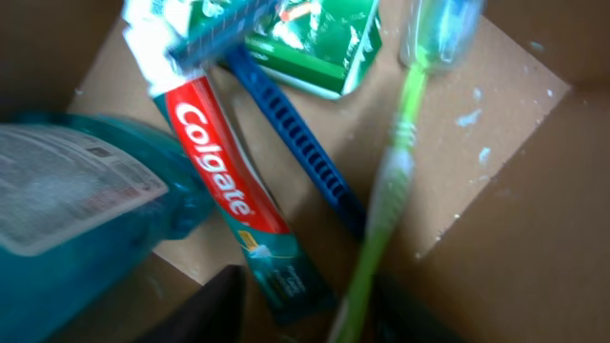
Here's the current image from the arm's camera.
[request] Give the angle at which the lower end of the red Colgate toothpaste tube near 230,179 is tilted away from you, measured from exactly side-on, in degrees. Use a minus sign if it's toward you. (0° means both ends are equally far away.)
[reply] 17
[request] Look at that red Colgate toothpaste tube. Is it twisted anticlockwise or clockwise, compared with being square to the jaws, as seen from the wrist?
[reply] Anticlockwise
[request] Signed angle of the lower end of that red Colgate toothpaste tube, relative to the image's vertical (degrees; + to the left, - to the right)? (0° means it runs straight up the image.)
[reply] -31
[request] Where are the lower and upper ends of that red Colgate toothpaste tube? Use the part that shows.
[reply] 314,319 and 137,24
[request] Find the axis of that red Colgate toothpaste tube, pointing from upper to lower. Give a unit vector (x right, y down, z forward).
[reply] x=0.43, y=0.85, z=0.31
